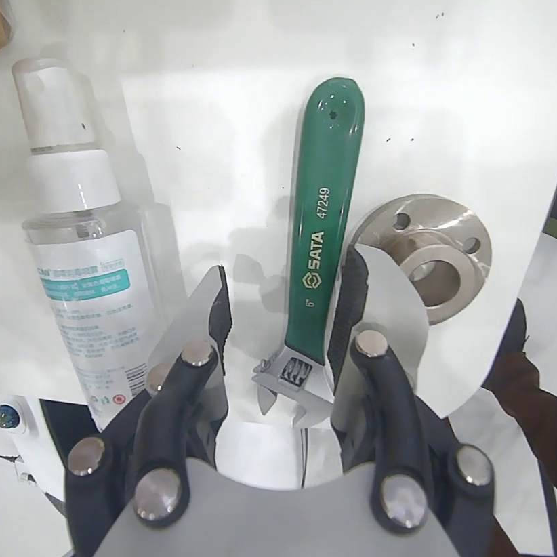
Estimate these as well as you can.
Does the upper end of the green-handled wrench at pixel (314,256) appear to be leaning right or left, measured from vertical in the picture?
Right

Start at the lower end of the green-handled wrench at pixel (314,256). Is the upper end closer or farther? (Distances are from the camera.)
Closer

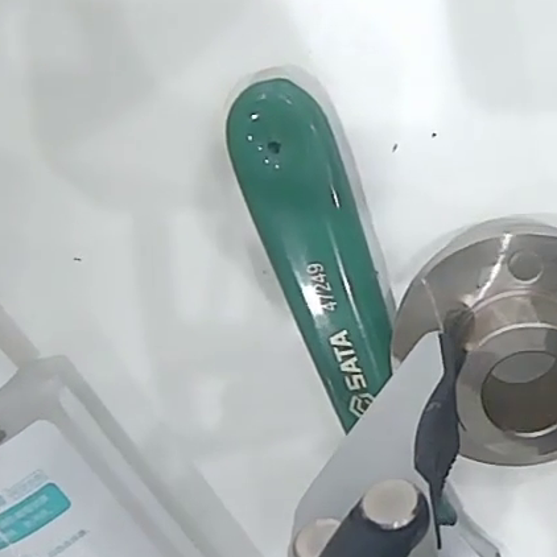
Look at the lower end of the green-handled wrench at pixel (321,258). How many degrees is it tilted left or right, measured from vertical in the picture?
Right by 18 deg

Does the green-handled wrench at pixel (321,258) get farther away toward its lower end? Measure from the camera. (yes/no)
Yes

